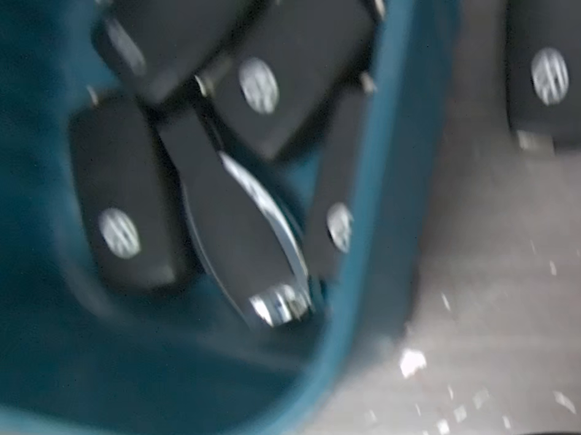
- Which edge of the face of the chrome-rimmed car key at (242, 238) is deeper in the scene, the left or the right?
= the left edge
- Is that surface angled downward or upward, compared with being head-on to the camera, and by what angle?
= 12° upward
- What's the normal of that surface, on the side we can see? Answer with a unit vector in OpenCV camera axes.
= x=-0.54, y=-0.21, z=-0.82
